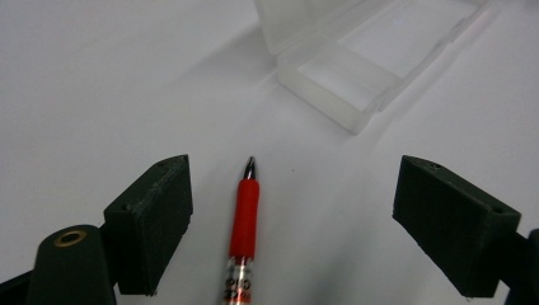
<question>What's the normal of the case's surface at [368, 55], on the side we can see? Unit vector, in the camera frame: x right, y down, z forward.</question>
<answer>(-0.01, -0.55, -0.84)</answer>
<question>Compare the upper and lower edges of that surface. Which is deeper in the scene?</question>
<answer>upper</answer>
